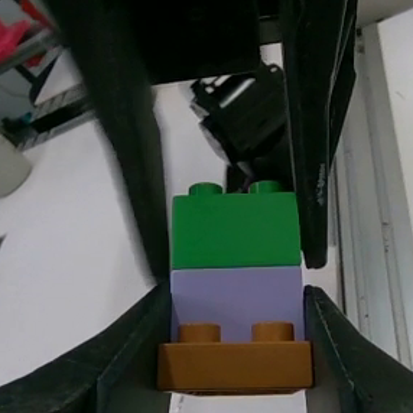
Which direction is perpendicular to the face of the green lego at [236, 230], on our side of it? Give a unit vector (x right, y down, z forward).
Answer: x=-0.12, y=-0.39, z=-0.91
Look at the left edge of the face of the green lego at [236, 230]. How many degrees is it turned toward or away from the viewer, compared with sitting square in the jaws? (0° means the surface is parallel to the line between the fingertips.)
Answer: 1 degree away.
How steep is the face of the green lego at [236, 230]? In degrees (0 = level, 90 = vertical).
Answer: 33 degrees.
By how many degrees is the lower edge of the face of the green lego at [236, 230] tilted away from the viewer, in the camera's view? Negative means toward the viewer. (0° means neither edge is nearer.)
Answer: -21
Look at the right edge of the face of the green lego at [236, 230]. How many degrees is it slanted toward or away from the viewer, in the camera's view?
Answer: 4 degrees toward.
